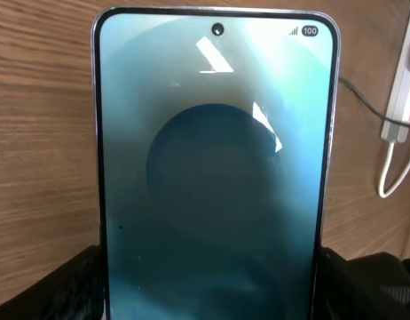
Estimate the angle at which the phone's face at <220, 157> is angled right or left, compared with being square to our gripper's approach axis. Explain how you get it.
Normal (right, down, forward): x=-0.01, y=0.14, z=-0.99
Fingers: x=0.02, y=-0.44, z=0.90
Result: 0 deg

